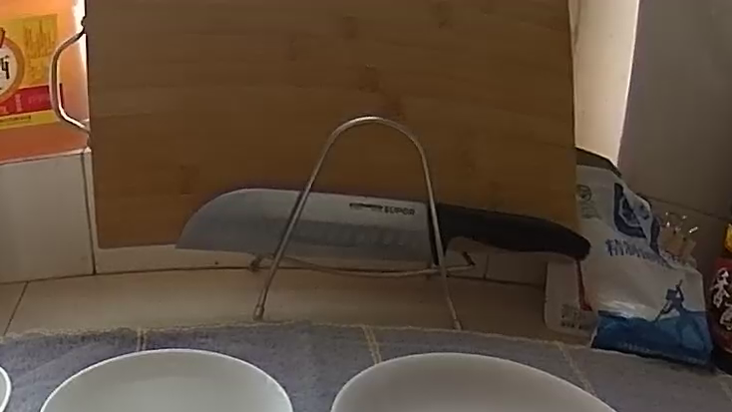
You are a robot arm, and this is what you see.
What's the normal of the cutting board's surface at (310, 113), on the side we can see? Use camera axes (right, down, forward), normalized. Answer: (0.27, -0.04, -0.96)
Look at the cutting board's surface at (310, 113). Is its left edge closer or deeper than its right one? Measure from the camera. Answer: closer
